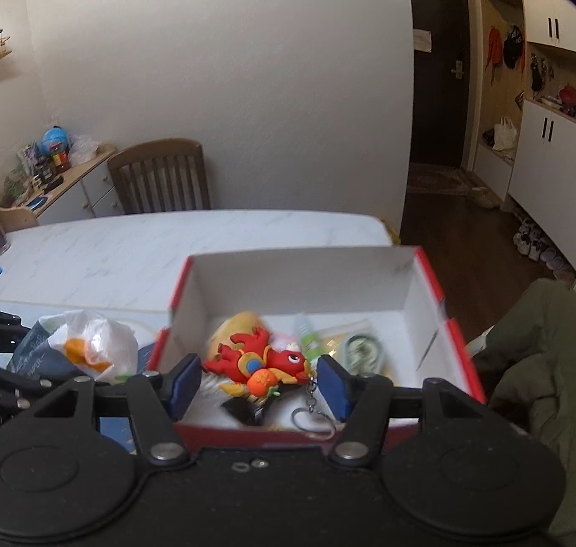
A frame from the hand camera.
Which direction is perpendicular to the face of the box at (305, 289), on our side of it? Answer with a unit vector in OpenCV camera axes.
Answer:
x=-0.01, y=0.61, z=-0.79
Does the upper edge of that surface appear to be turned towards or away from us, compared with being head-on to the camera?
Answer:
towards us
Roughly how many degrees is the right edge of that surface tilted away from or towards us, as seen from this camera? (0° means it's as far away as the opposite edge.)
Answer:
2 deg away from us
